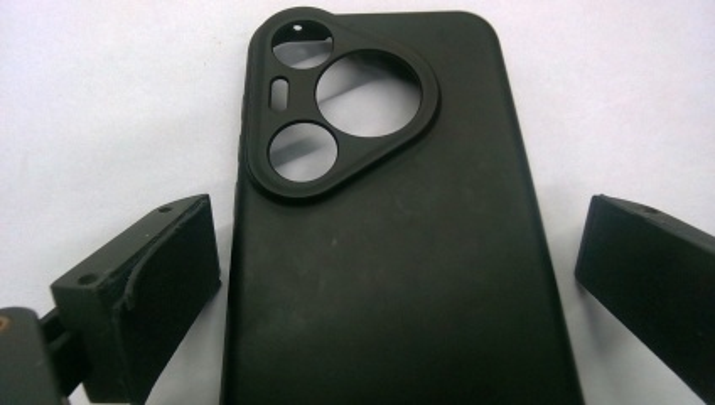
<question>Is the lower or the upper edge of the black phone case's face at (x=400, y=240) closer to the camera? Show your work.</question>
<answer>Normal (right, down, forward): x=0.01, y=-0.35, z=-0.94
Result: lower</answer>
